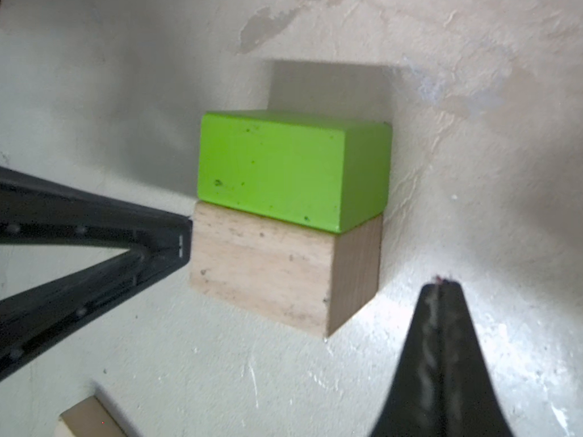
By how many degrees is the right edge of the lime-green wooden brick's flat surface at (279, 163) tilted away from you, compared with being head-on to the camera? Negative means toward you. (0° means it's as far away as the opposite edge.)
-44

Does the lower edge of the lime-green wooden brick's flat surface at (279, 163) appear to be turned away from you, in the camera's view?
Yes.

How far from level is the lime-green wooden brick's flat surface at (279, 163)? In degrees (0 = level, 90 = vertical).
0°.

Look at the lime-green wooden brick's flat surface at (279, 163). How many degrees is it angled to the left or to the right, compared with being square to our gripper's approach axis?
Left by 24°.

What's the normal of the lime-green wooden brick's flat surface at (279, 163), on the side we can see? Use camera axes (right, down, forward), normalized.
[-0.66, 0.21, -0.72]

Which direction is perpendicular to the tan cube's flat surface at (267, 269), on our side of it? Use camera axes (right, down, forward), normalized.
[-0.66, 0.21, -0.72]

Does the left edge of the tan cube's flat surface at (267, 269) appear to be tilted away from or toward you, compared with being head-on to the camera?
Away.

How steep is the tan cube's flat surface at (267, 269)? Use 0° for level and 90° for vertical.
0°.

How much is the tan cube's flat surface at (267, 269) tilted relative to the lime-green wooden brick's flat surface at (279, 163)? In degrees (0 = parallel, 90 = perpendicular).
0°.

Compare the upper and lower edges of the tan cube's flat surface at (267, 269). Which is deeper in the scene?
Lower.

